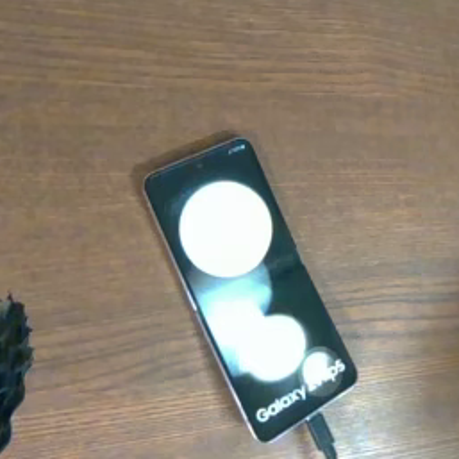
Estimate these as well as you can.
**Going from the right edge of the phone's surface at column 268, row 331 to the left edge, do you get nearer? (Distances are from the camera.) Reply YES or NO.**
YES

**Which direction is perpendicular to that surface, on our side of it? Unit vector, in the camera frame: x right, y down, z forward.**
x=0.22, y=-0.14, z=-0.97

